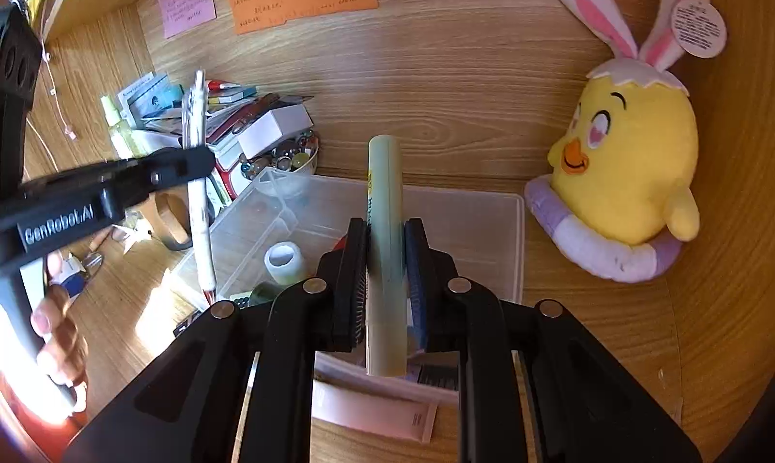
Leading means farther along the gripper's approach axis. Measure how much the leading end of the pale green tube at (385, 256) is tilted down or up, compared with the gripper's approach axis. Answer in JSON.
{"direction": "up", "degrees": 41}
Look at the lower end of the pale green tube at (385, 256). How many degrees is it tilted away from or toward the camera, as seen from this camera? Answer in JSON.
{"direction": "toward", "degrees": 17}
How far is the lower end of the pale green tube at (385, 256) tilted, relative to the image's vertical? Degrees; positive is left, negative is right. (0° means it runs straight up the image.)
0
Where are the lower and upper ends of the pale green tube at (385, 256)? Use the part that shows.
(386, 376) and (384, 135)
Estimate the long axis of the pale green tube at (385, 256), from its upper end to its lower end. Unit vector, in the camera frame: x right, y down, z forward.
(0.01, 0.94, -0.33)
